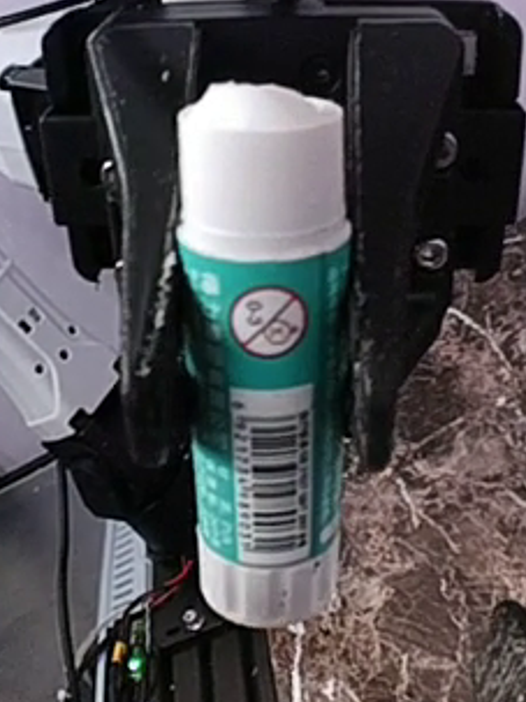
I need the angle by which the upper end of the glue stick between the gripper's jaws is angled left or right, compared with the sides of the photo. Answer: 1 degree left
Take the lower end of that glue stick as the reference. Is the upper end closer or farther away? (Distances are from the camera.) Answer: Closer
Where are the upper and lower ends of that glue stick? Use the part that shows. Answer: [261, 82] and [269, 626]
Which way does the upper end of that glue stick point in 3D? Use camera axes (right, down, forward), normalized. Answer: [-0.02, -0.90, -0.43]
